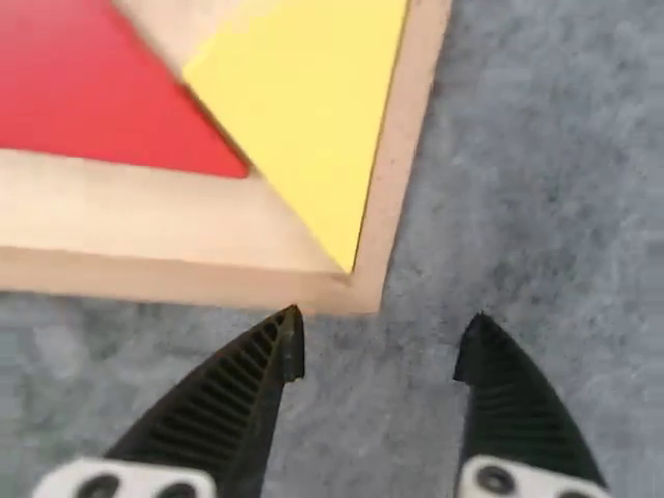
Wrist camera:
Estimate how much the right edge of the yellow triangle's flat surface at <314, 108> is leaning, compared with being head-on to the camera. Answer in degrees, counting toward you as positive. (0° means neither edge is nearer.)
-7
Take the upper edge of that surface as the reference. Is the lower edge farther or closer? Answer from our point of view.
farther
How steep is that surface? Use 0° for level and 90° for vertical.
1°
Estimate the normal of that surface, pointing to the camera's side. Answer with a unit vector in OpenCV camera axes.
x=0.16, y=0.41, z=-0.90
